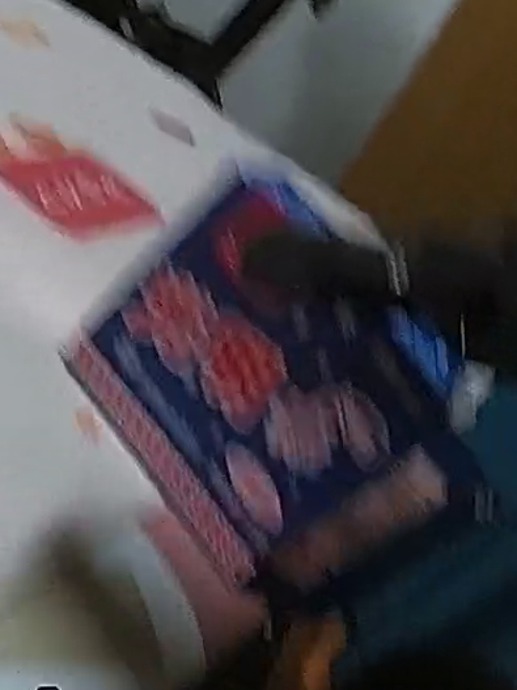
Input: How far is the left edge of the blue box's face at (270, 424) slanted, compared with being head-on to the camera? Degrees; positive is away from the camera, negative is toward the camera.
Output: 12
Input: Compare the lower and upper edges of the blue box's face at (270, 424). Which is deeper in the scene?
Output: lower
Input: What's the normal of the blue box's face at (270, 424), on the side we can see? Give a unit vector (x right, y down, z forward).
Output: (-0.22, 0.14, -0.97)
